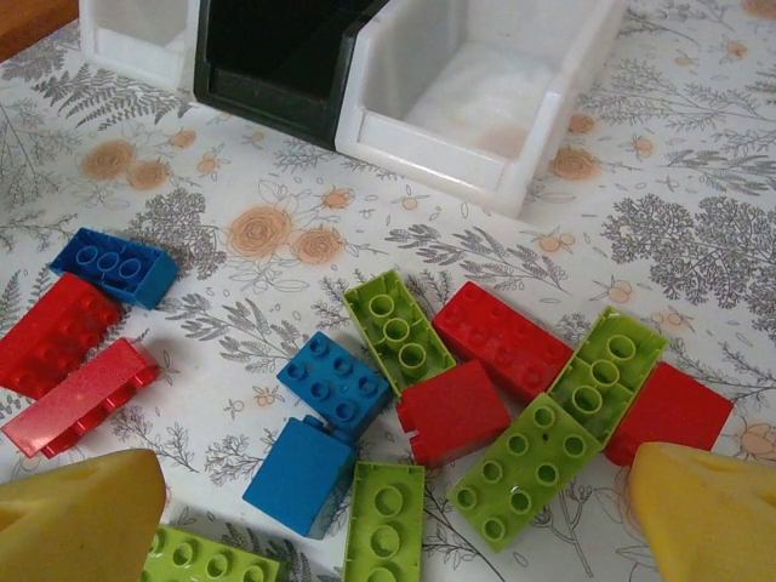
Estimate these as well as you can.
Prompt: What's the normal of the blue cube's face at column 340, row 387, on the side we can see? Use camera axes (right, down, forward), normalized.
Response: (-0.10, -0.50, -0.86)

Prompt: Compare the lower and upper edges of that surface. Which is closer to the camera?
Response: The lower edge.

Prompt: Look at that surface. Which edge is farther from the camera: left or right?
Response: The left edge.

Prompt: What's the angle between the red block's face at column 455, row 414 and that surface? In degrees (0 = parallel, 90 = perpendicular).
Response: 2 degrees.

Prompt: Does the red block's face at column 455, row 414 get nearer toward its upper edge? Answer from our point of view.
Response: No.

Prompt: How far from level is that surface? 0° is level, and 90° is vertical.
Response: 1 degree.

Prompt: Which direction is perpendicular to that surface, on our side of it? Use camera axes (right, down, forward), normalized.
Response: (-0.08, -0.49, -0.87)

